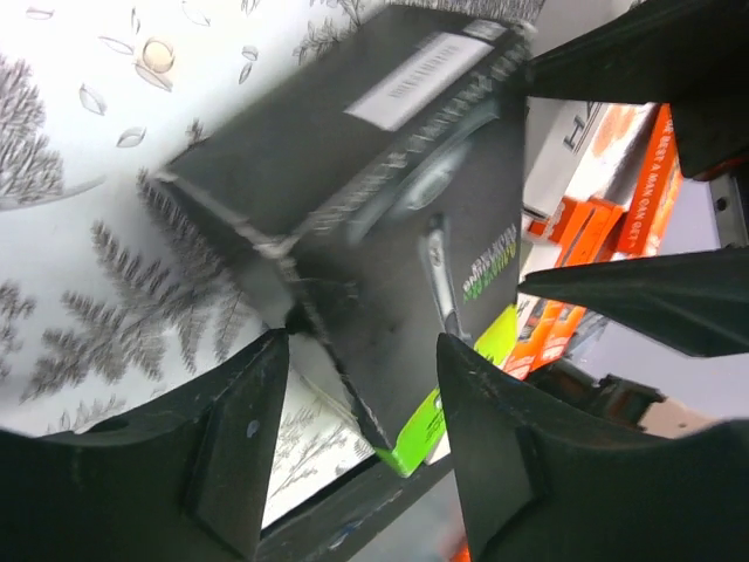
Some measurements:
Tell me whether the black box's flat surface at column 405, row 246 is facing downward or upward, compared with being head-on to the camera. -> Downward
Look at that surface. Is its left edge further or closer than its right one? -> Closer
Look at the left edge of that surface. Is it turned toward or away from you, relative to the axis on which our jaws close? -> Toward me
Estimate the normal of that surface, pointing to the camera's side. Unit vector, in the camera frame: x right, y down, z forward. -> x=0.71, y=0.46, z=-0.54
